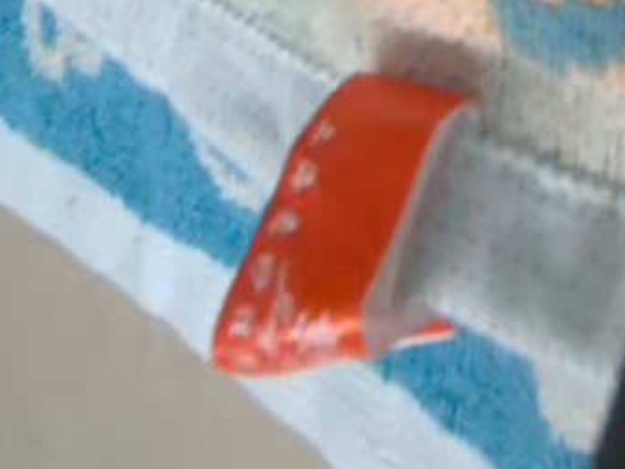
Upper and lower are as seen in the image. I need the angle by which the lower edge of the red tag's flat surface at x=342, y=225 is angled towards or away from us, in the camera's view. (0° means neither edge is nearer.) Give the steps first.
Normal (right, down, forward): [-0.38, -0.11, -0.92]
Result: 7° towards
